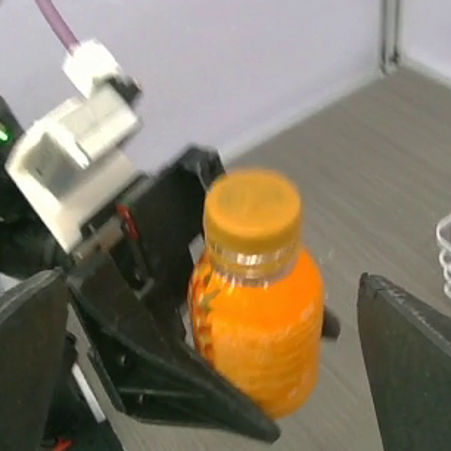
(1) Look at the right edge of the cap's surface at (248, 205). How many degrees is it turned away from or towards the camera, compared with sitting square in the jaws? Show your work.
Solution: Normal (right, down, forward): [-0.02, -0.66, -0.75]
Line between the fingertips: [1.00, 0.01, 0.01]
Result: towards by 2 degrees
